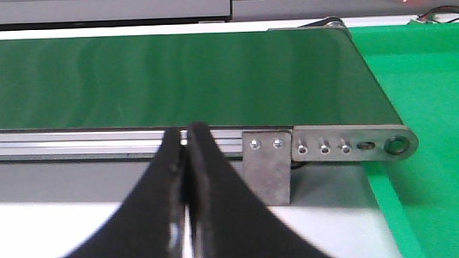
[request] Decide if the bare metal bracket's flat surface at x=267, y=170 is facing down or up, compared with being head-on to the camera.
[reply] down
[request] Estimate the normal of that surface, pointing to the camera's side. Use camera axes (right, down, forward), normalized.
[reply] (0.00, 0.63, -0.78)
